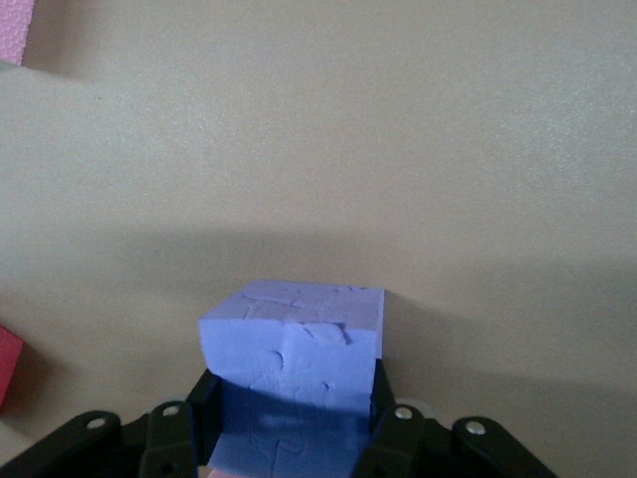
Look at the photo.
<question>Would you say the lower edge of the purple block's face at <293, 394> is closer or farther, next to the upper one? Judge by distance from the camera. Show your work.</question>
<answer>Normal (right, down, forward): (-0.23, 0.13, -0.96)
Result: Farther.</answer>
